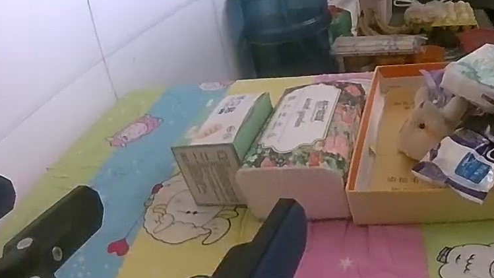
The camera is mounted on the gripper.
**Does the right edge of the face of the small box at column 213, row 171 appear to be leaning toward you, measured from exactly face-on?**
yes

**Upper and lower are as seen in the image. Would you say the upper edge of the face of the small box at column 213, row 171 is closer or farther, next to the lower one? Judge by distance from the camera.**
closer

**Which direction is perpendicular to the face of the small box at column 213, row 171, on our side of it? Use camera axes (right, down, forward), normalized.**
(-0.35, 0.53, -0.77)

